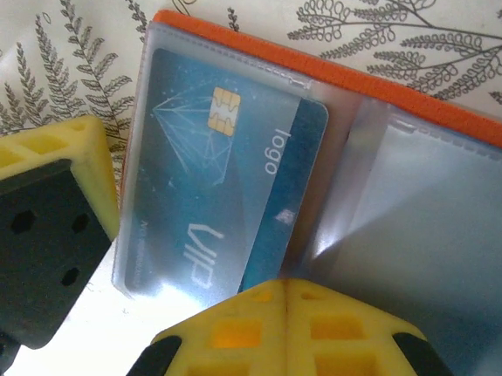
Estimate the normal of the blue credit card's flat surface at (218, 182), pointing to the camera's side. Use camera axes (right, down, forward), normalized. (-0.49, 0.25, -0.83)
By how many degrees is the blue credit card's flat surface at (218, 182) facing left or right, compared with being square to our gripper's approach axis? 25° left.
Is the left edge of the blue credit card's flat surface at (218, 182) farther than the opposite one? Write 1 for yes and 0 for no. 1
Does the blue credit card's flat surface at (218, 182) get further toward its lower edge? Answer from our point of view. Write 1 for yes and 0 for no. 1
